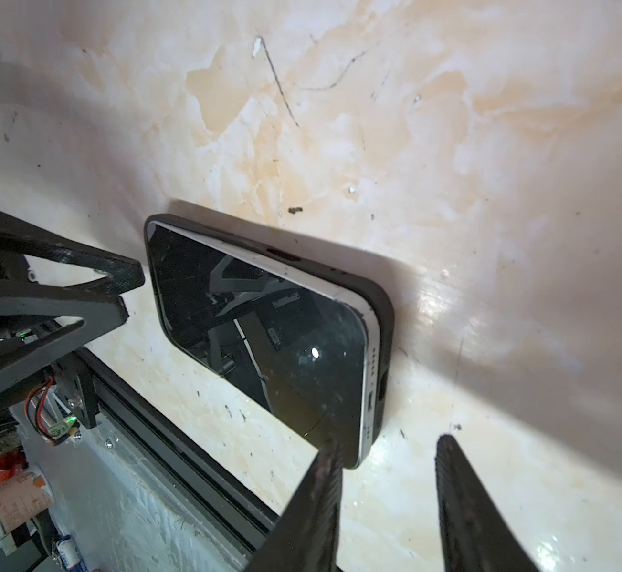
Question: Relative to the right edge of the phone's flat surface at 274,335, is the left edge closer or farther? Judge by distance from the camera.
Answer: farther

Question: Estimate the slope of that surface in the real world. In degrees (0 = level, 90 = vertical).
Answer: 4 degrees

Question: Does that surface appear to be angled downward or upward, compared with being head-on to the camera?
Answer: down

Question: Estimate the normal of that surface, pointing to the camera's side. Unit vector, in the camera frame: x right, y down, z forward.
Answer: (-0.70, 0.30, -0.65)

